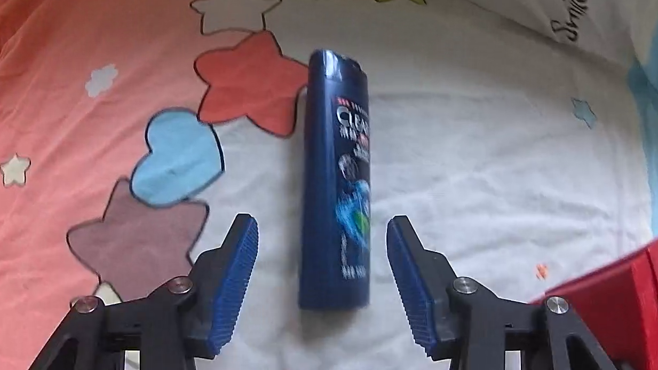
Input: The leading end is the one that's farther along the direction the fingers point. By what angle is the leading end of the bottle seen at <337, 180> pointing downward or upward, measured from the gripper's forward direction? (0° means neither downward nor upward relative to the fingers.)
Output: 53 deg upward
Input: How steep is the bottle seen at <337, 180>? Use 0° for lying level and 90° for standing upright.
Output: 0 deg
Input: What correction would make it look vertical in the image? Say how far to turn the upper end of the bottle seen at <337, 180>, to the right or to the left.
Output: turn it 1 deg to the left
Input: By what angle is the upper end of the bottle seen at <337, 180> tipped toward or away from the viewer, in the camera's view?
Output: 18 deg away from the viewer
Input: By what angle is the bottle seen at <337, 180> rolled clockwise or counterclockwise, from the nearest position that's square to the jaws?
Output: 3 deg clockwise
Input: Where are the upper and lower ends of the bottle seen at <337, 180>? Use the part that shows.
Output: <339, 49> and <333, 310>
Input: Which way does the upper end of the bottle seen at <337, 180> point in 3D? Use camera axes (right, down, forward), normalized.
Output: (0.03, -0.97, 0.25)
